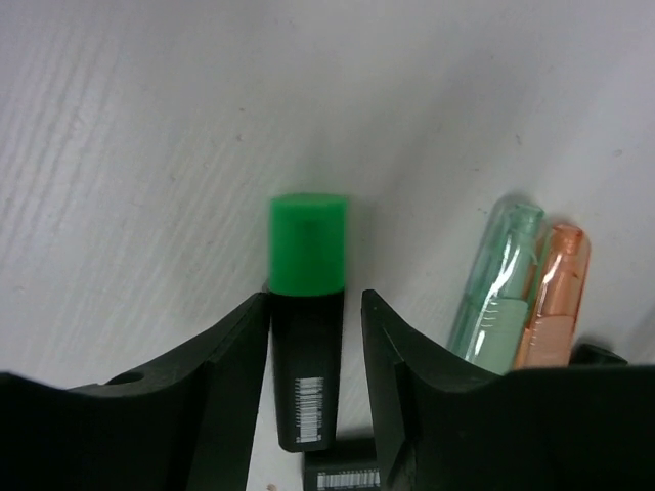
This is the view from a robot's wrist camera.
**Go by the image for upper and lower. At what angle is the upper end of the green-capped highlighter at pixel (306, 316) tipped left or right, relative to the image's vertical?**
Right by 1°

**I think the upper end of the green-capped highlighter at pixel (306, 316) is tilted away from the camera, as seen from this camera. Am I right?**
No

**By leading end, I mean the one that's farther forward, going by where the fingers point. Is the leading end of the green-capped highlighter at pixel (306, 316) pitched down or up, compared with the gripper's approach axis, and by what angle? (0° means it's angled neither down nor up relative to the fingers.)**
Up by 57°

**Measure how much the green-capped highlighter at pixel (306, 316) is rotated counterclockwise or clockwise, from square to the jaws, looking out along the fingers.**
Clockwise by 3°

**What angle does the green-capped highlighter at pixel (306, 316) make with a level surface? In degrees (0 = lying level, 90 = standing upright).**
2°

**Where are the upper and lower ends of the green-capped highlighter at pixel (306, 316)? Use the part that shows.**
(308, 193) and (304, 451)

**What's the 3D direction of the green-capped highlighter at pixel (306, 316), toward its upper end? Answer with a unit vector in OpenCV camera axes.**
x=0.03, y=-0.96, z=-0.28

